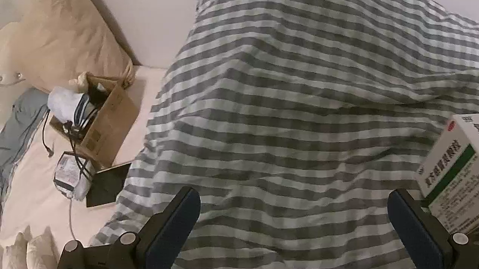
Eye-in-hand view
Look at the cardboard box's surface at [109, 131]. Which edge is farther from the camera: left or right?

Right

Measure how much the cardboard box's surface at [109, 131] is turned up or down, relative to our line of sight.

Down by 17°

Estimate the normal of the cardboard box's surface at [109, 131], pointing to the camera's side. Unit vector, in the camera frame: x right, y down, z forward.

(0.91, 0.23, -0.35)

